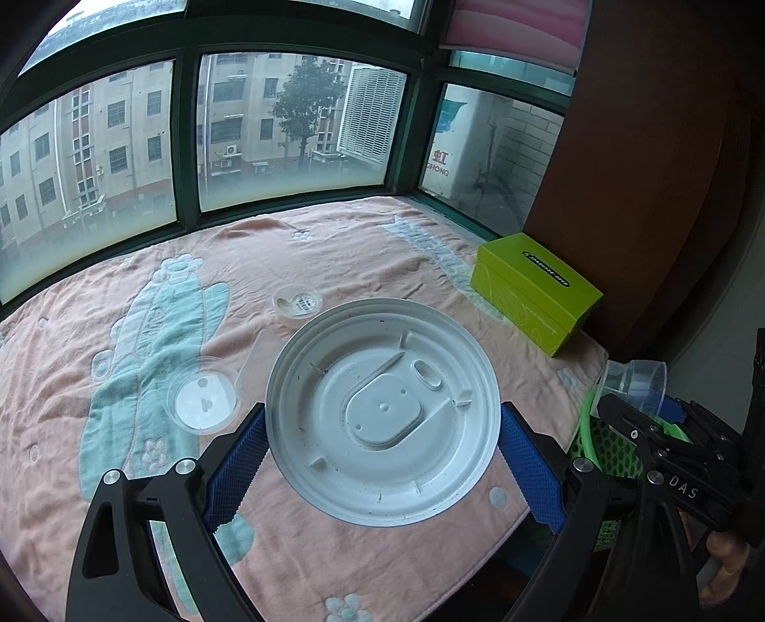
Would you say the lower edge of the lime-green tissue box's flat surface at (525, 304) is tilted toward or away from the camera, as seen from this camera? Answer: Away.
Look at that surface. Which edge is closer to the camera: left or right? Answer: Right.
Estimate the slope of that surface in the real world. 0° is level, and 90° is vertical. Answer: 84°.
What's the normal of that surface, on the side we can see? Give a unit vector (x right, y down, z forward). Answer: [-0.83, 0.33, -0.44]
